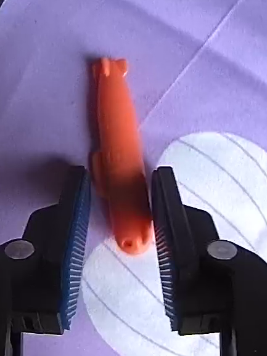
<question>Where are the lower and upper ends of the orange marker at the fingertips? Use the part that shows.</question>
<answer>(x=135, y=255) and (x=106, y=57)</answer>
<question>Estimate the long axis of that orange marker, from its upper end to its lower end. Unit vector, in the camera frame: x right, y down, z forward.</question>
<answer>(0.15, 0.98, -0.09)</answer>
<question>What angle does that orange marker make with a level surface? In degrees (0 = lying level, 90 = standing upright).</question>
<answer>2 degrees</answer>
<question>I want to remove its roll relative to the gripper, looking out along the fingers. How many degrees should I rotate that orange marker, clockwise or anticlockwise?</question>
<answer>Turn it clockwise by 10 degrees</answer>
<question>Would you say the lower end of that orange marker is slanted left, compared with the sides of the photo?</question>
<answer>No</answer>
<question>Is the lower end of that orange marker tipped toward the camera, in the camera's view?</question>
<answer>Yes</answer>
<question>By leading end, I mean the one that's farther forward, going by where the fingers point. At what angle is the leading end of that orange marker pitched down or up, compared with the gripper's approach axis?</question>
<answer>Up by 55 degrees</answer>
